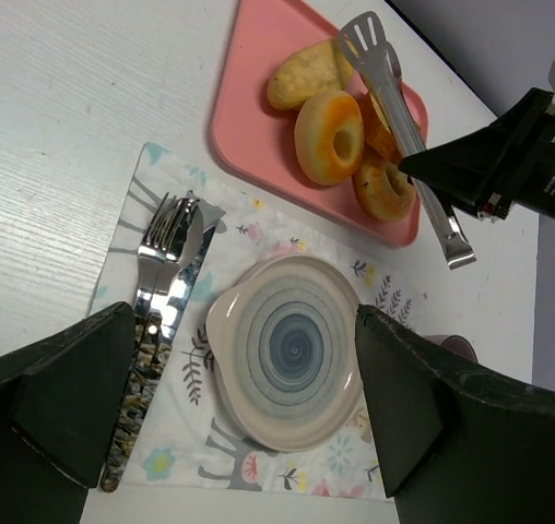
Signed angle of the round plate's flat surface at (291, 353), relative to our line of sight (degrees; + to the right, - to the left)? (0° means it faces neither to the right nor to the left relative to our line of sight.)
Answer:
40
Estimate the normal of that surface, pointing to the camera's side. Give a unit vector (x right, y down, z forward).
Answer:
x=0.61, y=-0.10, z=-0.79
